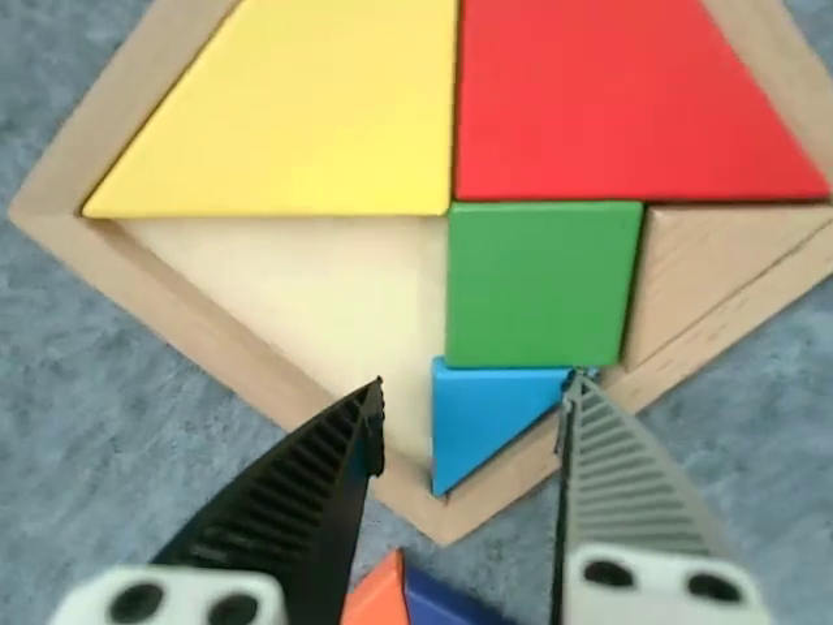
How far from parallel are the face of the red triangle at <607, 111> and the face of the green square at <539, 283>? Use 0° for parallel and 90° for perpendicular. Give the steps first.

Normal (right, down, forward): (0.00, 0.40, -0.92)
Other normal: (-0.01, 0.48, -0.88)
Result: 5 deg

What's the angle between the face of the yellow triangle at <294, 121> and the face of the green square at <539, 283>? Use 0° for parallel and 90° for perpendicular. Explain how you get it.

Normal (right, down, forward): (-0.03, 0.37, -0.93)
Other normal: (-0.01, 0.48, -0.88)
Result: 7 deg

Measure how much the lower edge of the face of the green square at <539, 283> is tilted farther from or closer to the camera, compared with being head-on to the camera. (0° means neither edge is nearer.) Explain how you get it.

Normal (right, down, forward): (-0.01, 0.48, -0.88)
Result: 26 deg farther

